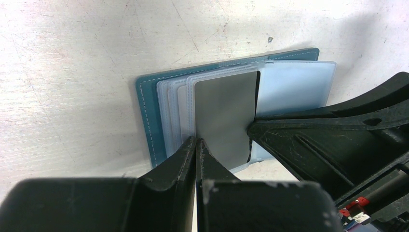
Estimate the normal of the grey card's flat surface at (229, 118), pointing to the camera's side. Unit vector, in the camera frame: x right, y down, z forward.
(0.44, 0.41, -0.80)

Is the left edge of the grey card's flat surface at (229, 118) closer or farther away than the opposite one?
closer

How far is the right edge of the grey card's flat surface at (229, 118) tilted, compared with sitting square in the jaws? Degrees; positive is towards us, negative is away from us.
-26

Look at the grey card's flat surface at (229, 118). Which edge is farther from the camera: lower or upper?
lower

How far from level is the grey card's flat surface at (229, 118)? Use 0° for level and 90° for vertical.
0 degrees

